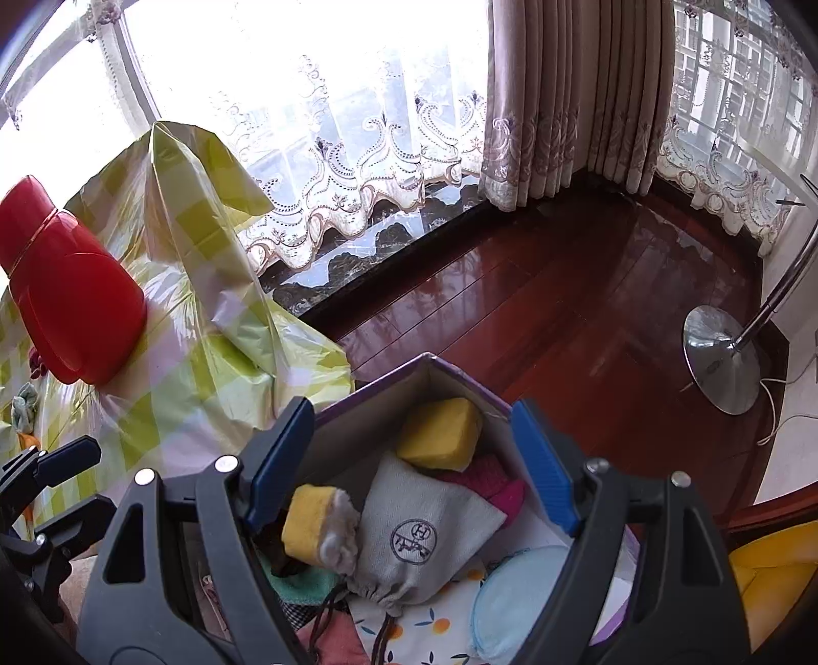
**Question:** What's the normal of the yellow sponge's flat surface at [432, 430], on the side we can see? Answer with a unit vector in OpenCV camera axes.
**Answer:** [-0.61, -0.54, -0.57]

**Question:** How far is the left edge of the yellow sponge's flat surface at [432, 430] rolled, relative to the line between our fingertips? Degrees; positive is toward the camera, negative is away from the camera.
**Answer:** -38

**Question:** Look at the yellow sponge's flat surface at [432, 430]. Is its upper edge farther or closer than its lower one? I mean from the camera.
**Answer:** farther

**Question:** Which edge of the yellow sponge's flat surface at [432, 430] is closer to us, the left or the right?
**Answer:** right

